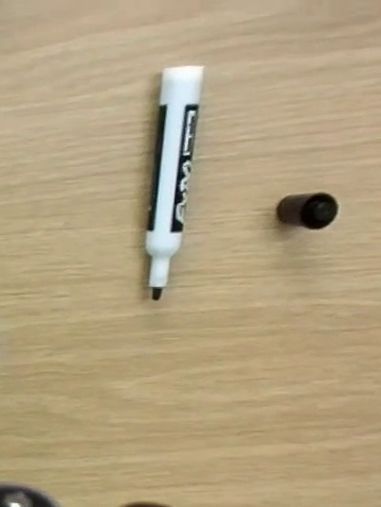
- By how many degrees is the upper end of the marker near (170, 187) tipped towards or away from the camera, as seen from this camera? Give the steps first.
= Ends: upper (185, 66); lower (156, 300)
Axis, lower to upper (right, down, forward): [0.08, -0.99, -0.12]
Result: 3° towards the camera
